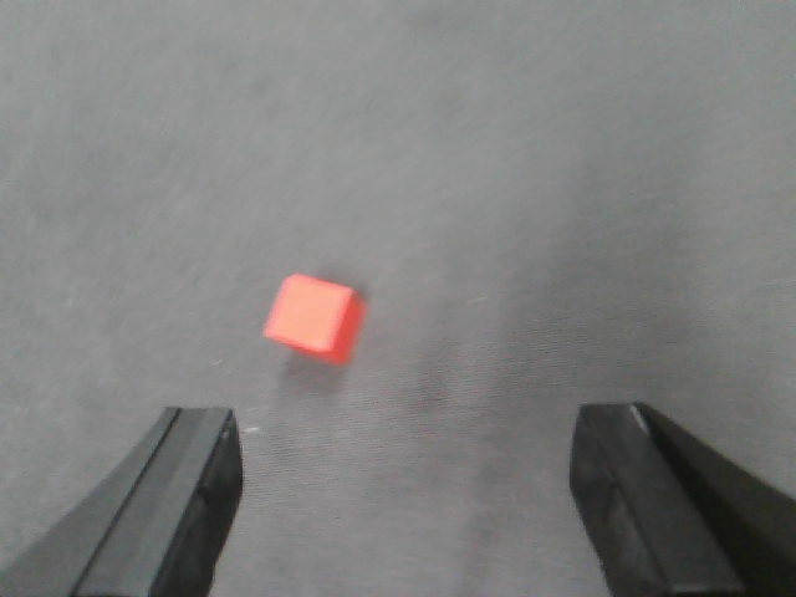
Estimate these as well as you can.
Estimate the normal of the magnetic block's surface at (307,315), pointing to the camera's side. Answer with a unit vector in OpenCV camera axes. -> x=-0.16, y=-0.36, z=-0.92
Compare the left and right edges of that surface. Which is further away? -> The left edge
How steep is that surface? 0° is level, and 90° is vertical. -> 2 deg
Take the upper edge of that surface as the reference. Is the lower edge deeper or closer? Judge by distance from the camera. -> Closer
